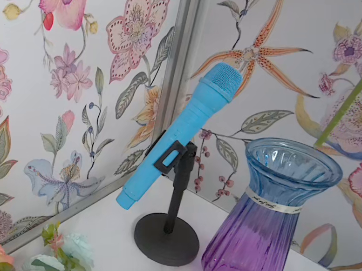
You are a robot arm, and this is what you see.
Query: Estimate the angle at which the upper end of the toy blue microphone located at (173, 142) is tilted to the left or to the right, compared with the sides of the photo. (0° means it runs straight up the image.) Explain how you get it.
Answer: Ends: upper (233, 68); lower (120, 205)
Result: To the right by 39°.
